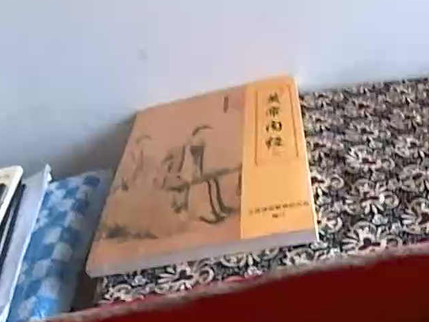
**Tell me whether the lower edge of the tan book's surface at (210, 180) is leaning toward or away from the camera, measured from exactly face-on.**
Toward

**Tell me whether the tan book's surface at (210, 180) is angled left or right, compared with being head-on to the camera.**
Left

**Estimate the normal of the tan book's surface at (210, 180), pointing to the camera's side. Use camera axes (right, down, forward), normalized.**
(-0.27, -0.80, -0.53)

